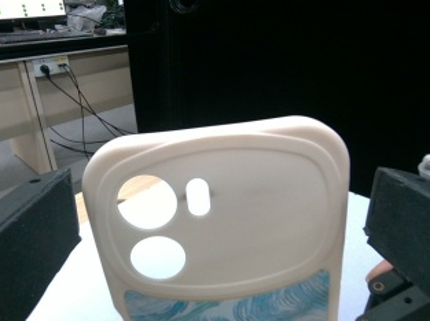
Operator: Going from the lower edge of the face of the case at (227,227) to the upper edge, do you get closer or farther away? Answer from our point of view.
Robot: Closer
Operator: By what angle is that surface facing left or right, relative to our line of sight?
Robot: 5 degrees right
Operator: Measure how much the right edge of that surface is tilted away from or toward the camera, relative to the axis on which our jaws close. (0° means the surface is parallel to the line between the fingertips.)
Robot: 1 degree toward
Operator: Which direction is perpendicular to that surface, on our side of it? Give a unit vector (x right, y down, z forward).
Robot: (0.04, 0.27, -0.96)
